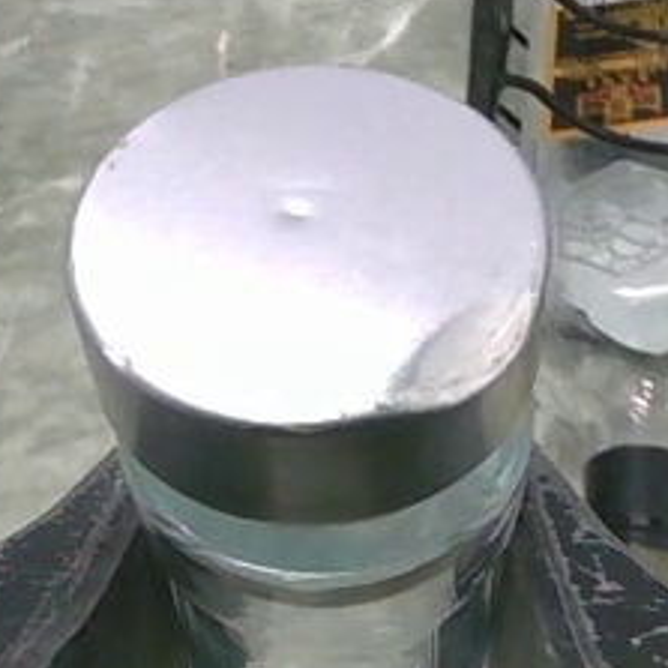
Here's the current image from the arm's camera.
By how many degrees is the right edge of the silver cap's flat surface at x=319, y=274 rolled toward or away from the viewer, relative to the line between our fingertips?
toward the viewer by 1°

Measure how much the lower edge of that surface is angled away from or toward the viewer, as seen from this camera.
toward the viewer by 34°

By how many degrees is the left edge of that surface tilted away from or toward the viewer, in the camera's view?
away from the viewer by 4°

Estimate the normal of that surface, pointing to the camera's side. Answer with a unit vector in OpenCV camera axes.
(-0.05, -0.52, -0.85)

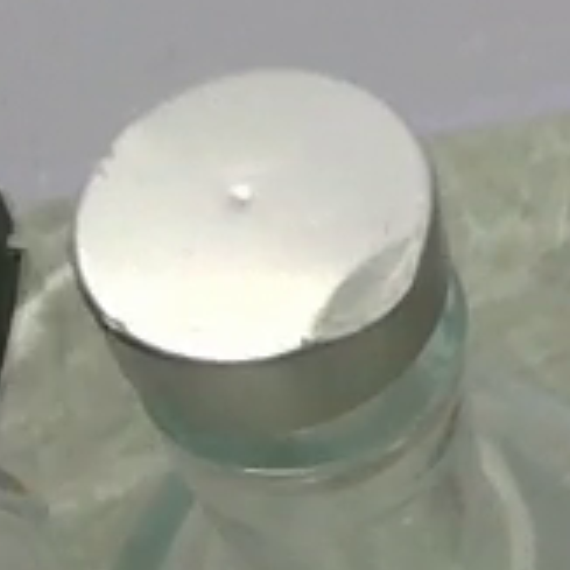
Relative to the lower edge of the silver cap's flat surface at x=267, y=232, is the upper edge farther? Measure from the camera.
yes

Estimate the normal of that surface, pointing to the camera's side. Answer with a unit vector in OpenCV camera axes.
(-0.22, -0.46, -0.86)

